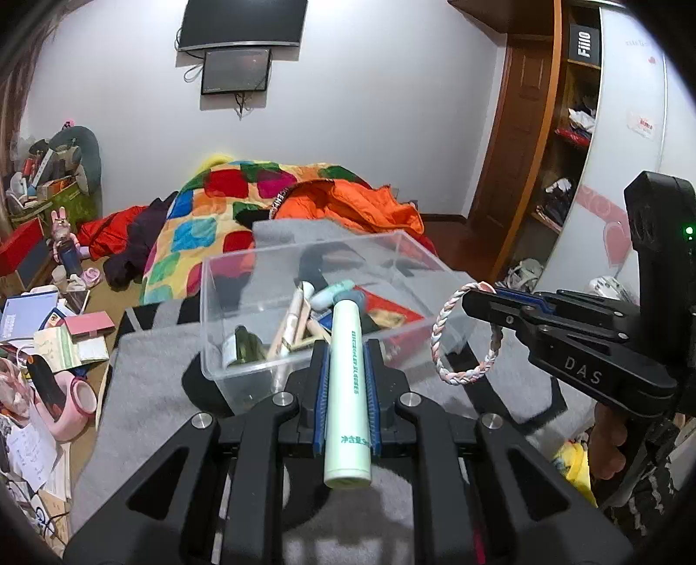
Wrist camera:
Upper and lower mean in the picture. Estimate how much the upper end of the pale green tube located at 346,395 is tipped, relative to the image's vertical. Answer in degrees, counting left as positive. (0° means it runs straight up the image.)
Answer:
1
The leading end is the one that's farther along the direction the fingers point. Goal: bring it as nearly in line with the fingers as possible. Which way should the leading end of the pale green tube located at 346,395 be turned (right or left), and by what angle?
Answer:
Turn it 1° right.
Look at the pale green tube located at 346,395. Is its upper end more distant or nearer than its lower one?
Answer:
More distant.
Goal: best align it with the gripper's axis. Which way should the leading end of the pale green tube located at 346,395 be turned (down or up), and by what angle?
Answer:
Turn it 13° down.
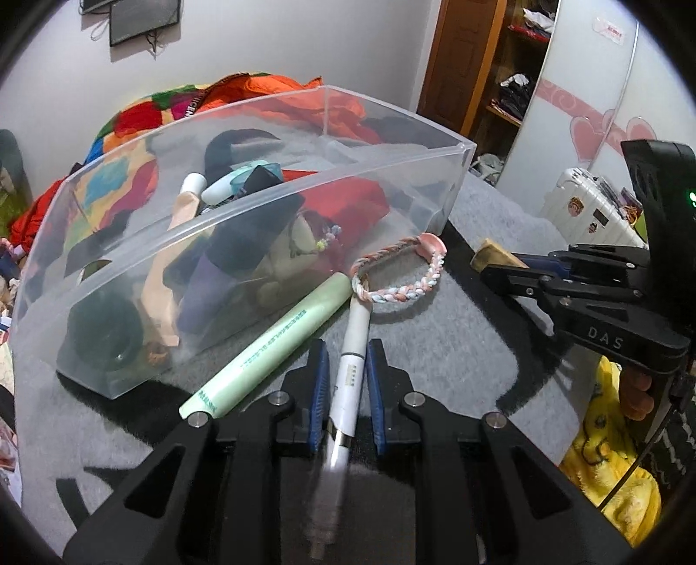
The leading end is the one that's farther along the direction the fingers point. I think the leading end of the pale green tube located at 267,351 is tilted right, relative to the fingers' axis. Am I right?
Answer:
Yes.
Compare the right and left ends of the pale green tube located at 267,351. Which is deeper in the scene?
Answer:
The right end.
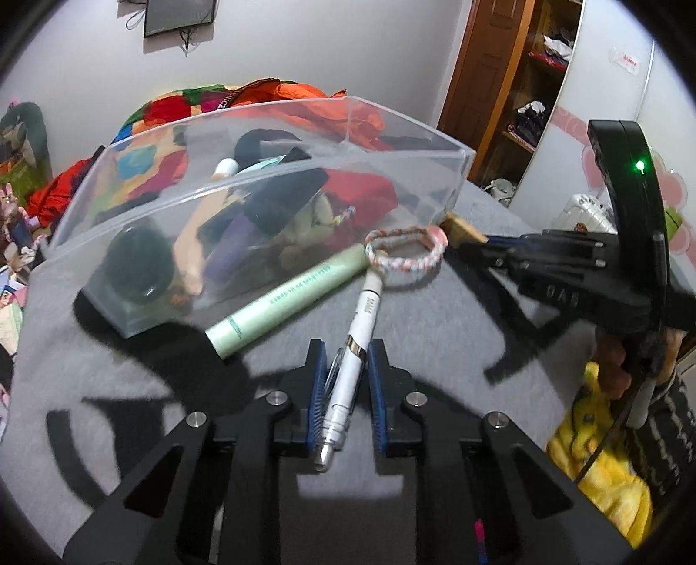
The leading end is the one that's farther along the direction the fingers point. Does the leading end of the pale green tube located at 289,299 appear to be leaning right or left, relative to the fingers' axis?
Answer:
Right.
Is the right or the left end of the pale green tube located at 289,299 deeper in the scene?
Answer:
The right end.
